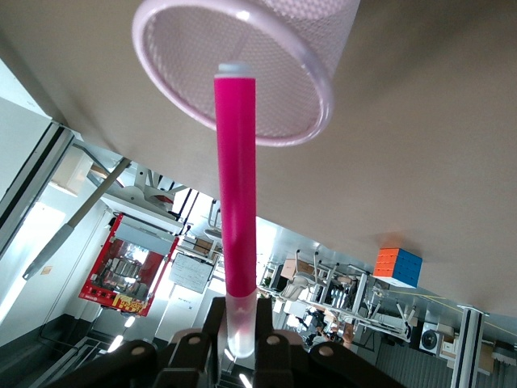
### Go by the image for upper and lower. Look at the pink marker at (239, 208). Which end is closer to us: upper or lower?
the upper end

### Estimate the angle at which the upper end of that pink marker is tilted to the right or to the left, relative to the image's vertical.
2 degrees to the left

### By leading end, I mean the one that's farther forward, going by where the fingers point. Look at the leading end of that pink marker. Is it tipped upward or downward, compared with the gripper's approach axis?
downward

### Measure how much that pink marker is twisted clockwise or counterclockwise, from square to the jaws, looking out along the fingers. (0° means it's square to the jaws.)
0 degrees

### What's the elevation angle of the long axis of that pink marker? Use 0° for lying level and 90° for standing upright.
47 degrees

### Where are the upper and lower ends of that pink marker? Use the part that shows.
(233, 62) and (245, 358)

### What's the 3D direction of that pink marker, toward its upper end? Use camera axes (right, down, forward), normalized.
x=-0.01, y=-0.94, z=-0.35

